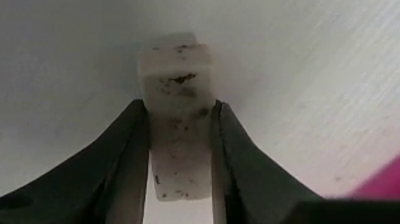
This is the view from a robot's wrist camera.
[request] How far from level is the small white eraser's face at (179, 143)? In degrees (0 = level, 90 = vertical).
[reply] 0 degrees
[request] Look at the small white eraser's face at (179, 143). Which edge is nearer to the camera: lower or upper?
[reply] the upper edge
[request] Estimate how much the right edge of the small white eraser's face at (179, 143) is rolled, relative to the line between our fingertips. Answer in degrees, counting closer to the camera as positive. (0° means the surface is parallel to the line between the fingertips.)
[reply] -9
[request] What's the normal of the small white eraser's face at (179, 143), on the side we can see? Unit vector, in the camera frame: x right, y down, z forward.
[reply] [0.14, 0.55, -0.82]
